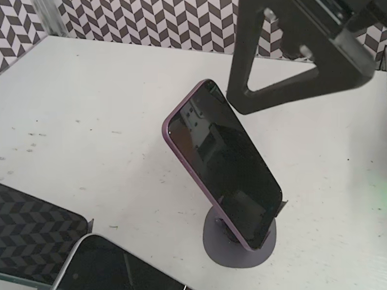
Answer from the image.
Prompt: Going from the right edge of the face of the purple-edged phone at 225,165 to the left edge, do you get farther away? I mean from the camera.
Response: no

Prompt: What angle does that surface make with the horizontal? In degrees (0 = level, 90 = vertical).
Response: 59°

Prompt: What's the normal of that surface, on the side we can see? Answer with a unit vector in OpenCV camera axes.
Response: [0.61, -0.05, -0.79]

